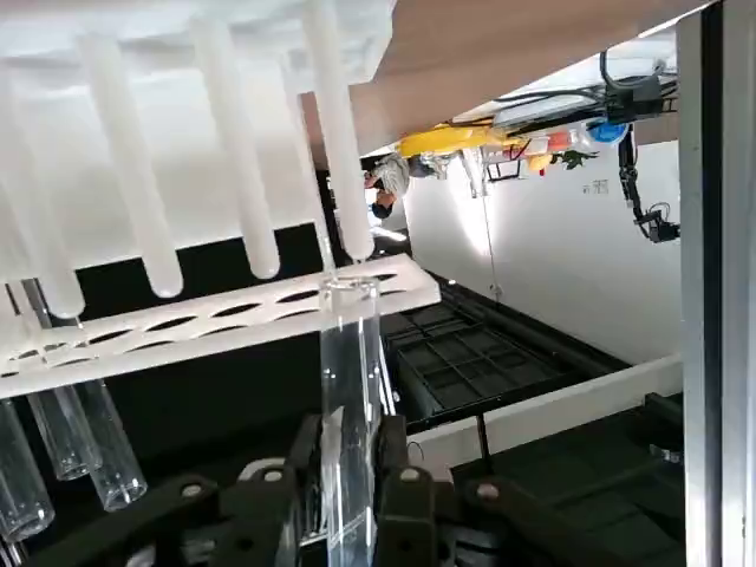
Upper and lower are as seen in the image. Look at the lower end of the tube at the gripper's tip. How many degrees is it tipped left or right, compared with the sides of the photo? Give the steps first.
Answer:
Ends: lower (348,566); upper (350,278)
Result: 0 deg.
